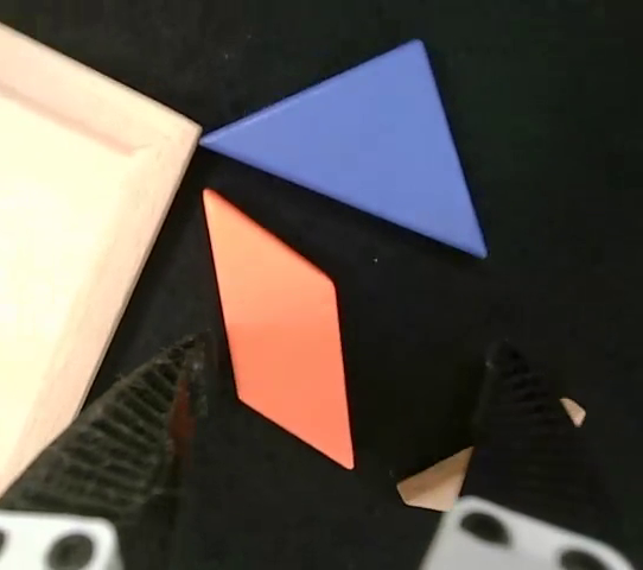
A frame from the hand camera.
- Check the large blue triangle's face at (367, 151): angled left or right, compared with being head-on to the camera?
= right
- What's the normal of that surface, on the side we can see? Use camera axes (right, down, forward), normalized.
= [0.14, 0.33, -0.93]
